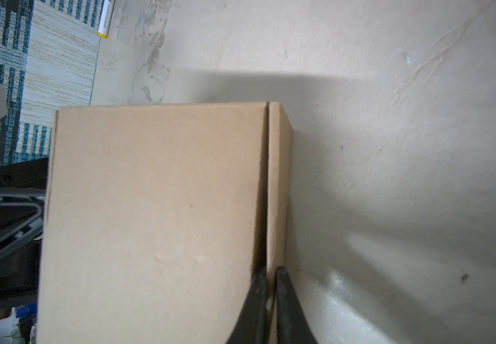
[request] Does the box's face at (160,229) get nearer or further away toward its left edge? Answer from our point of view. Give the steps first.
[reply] Normal (right, down, forward): x=-0.36, y=-0.06, z=-0.93
Result: Further away
